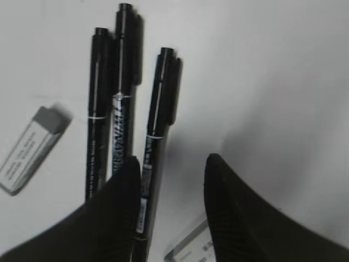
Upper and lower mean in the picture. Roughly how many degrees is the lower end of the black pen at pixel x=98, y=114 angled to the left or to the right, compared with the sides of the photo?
to the left by 2 degrees
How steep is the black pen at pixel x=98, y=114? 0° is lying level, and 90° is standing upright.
3 degrees
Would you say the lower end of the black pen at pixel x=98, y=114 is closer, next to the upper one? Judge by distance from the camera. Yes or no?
no
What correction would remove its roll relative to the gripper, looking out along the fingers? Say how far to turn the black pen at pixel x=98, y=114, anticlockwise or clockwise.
turn it anticlockwise by 5 degrees
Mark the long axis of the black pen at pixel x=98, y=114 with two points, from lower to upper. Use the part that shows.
x=95, y=199 and x=101, y=27
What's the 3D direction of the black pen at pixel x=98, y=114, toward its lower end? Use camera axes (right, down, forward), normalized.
(-0.09, 0.96, 0.25)
